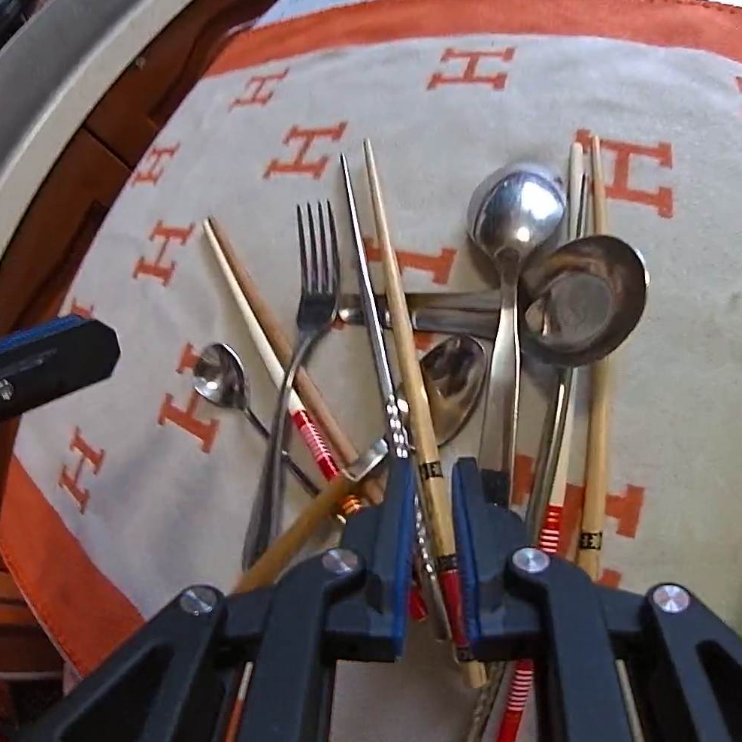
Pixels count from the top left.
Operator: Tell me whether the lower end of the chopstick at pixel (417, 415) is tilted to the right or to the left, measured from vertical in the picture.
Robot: to the right
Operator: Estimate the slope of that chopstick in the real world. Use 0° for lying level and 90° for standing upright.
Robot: 3°
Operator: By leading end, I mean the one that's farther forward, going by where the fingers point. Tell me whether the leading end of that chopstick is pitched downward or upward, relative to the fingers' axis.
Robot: upward
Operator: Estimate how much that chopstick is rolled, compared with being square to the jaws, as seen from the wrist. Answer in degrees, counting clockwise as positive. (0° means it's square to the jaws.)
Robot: -14
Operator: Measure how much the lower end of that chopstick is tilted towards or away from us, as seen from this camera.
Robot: towards us by 30°
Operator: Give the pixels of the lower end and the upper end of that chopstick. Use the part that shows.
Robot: (472, 687) and (369, 140)
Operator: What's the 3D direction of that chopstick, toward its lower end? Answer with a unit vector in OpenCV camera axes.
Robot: x=0.12, y=0.89, z=-0.44
